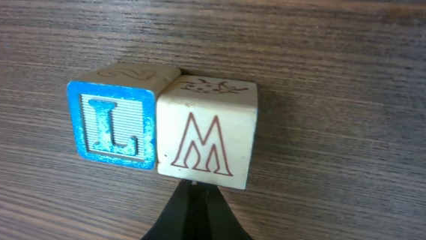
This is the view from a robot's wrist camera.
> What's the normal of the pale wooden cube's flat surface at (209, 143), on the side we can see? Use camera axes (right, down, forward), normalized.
[-0.15, 0.42, -0.90]
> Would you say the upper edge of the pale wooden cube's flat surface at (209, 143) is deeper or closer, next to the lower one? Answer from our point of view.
Closer.
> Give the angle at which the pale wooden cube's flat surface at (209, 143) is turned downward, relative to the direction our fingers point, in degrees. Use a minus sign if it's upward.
-4
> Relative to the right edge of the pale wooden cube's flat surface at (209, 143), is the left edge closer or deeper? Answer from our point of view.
Deeper.
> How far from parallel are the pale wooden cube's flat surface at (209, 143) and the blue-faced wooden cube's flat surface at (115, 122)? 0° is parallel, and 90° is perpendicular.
0 degrees.
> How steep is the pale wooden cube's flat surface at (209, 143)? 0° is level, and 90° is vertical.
1 degree.
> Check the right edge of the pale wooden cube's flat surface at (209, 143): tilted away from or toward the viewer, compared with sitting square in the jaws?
Toward.
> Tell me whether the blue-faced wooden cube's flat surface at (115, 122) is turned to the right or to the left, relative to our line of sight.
Left.
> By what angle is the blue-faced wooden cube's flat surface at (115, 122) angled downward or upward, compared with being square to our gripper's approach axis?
Up by 4 degrees.
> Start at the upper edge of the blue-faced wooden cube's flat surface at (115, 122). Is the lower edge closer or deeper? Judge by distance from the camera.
Deeper.
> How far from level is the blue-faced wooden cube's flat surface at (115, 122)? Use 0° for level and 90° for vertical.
1 degree.
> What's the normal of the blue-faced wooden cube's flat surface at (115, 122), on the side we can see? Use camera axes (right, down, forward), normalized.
[-0.15, 0.42, -0.89]
